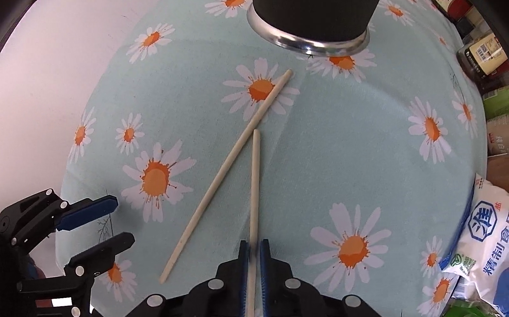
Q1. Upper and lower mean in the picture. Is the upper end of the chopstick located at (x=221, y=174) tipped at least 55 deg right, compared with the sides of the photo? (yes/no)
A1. No

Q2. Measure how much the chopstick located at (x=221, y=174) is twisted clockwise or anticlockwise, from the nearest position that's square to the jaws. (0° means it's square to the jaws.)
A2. Clockwise by 32 deg

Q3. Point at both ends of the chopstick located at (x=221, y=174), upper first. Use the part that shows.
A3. (x=291, y=70) and (x=161, y=284)

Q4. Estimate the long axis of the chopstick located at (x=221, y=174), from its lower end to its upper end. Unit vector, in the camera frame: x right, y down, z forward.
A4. x=0.53, y=-0.84, z=0.11

